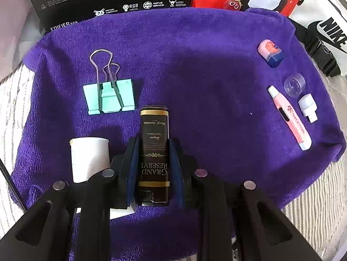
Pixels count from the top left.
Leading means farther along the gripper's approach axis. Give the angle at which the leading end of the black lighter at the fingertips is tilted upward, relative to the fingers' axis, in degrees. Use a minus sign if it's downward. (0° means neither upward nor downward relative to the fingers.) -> 51
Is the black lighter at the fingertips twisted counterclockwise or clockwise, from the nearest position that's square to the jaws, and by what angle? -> Clockwise by 1 degree.
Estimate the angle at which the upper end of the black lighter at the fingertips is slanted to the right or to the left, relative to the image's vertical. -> To the right by 1 degree.
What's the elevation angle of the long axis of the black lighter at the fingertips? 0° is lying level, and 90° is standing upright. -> 1 degree.
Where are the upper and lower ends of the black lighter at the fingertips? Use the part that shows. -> column 154, row 105 and column 153, row 205
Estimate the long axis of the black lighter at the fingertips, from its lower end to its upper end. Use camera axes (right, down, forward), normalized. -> (-0.03, -0.97, 0.23)
